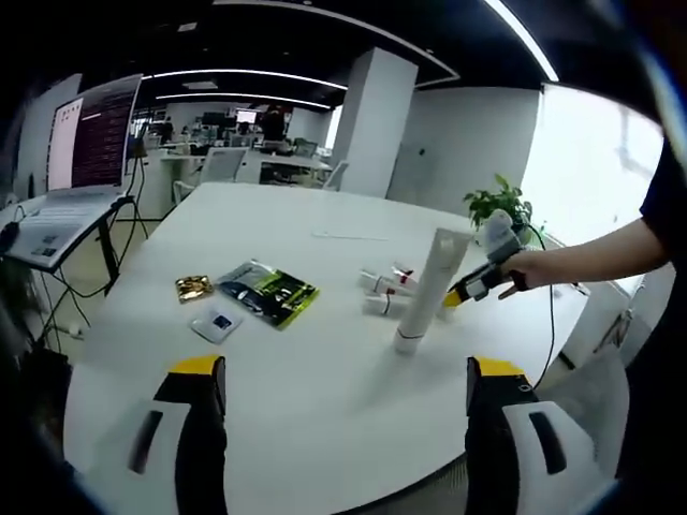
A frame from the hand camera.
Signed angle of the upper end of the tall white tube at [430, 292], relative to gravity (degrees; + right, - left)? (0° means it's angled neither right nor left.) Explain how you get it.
Ends: upper [457, 230]; lower [399, 352]
Axis, lower to upper (right, down, forward): x=0.22, y=-0.88, z=-0.42
Up: x=0.21, y=-0.87, z=-0.45
Result: -1

